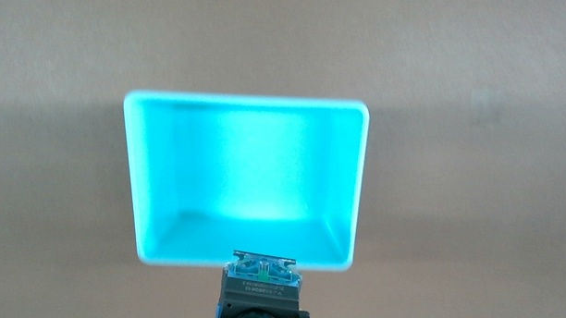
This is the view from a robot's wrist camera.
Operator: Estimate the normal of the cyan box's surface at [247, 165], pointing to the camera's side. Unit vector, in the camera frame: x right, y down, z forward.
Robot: x=0.03, y=0.20, z=-0.98
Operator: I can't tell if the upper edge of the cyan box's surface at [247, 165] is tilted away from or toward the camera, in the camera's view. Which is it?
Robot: toward the camera
